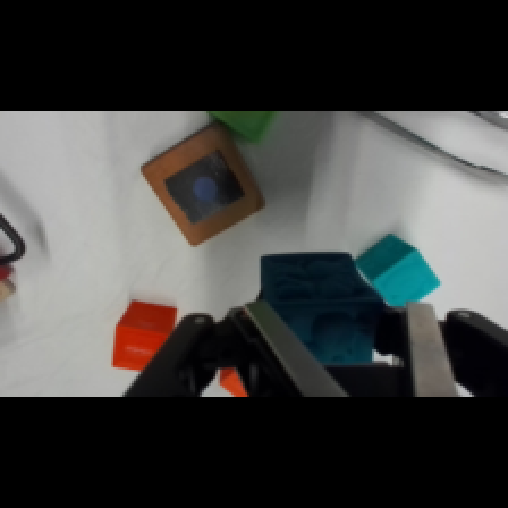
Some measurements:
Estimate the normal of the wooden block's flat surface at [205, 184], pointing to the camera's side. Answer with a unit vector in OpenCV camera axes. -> x=0.04, y=0.35, z=-0.94
